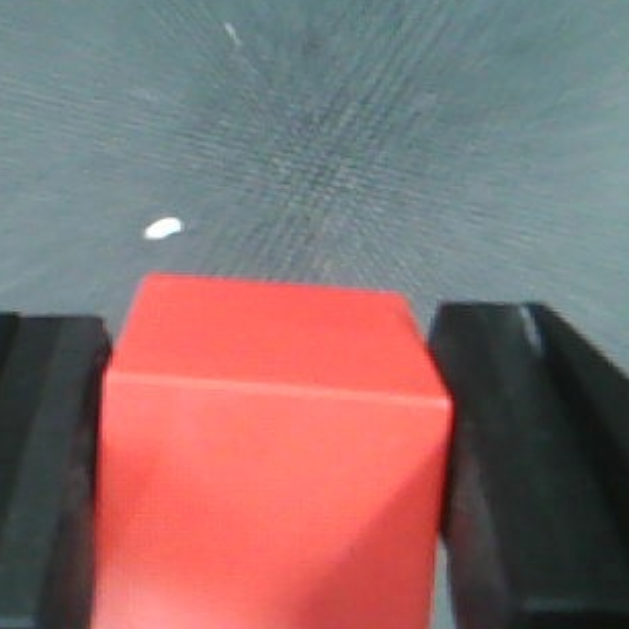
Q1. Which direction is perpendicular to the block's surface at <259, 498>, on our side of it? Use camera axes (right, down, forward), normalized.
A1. (0.01, 0.35, -0.94)

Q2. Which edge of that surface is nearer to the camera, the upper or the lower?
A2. Upper.

